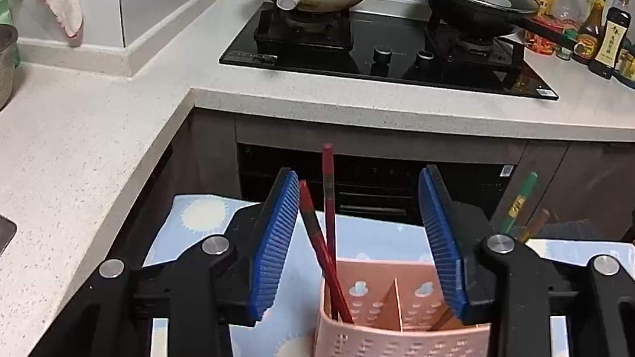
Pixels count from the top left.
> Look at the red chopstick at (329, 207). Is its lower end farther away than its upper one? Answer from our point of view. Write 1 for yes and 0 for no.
1
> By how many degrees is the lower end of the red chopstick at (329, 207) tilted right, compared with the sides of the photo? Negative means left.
2
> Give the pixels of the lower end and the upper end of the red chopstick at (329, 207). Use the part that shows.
(332, 271) and (327, 143)
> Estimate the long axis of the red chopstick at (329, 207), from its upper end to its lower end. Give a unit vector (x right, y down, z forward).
x=0.04, y=0.93, z=0.36
